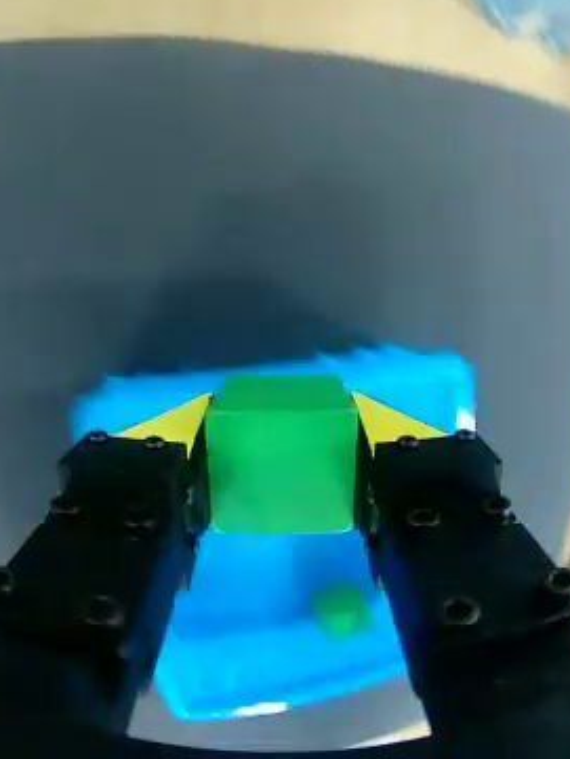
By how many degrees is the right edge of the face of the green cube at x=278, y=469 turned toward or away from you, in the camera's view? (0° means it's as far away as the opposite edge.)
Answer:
4° toward me
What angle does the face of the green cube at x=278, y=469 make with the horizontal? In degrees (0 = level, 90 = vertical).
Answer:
17°
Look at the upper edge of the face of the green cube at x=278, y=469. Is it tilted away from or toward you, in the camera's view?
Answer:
Toward me
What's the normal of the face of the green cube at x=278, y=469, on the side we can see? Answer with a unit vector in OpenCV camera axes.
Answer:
[-0.05, 0.25, -0.97]
